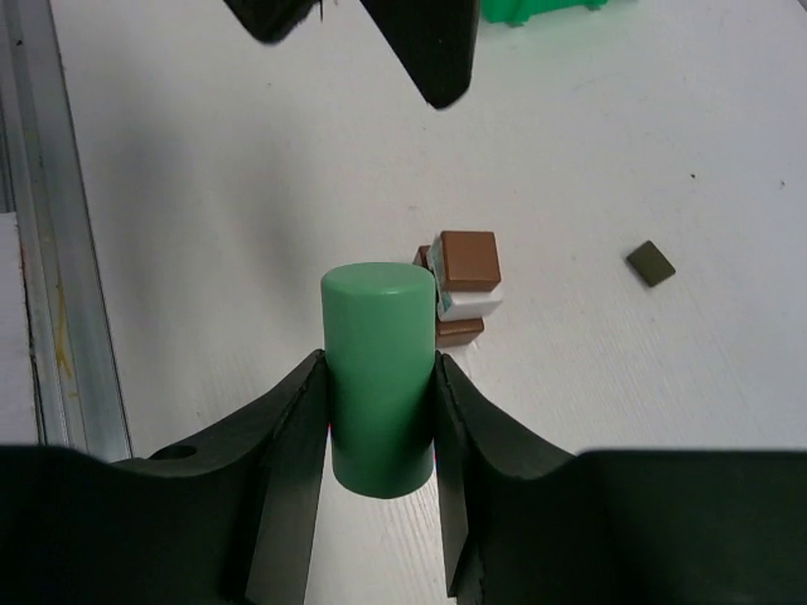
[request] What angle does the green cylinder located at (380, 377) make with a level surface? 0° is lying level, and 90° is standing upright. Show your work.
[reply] Ends: upper (375, 262); lower (384, 497)
Axis, lower to upper (right, down, forward): x=-0.02, y=-0.95, z=-0.32
Up: x=0.17, y=-0.36, z=-0.92
Result: 39 deg
